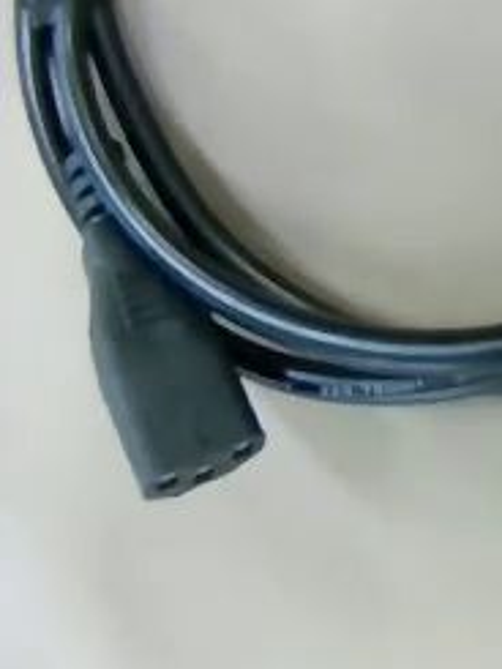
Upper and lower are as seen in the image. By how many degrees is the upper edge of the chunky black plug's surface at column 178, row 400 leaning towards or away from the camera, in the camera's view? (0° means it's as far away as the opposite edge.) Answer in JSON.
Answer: {"direction": "away", "degrees": 7}
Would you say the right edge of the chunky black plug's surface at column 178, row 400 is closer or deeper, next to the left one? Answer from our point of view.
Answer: closer
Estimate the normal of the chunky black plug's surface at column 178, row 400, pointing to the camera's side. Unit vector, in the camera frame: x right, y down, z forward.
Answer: x=-0.29, y=-0.18, z=-0.94
